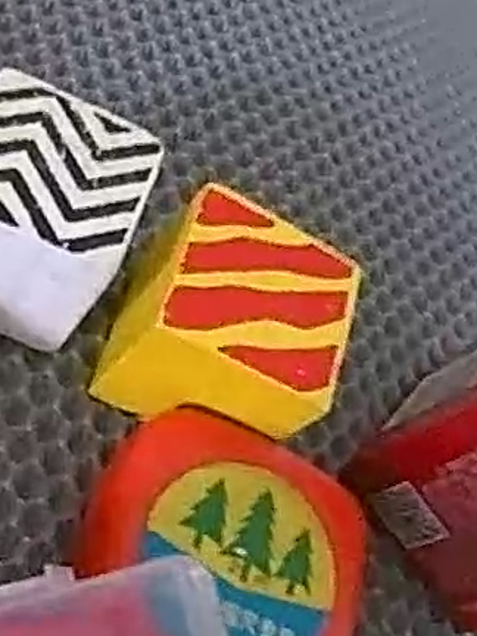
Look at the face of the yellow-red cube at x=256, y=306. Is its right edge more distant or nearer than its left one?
More distant

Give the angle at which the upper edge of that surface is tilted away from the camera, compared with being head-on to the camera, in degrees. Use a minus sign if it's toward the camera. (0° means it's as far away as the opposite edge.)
23

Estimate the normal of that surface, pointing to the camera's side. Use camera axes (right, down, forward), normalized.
x=0.41, y=-0.35, z=-0.84

